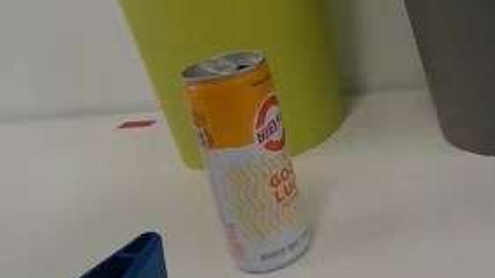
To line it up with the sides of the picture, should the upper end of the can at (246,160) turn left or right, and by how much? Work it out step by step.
Ends: upper (220,55); lower (273,269)
Result: turn it 14° right
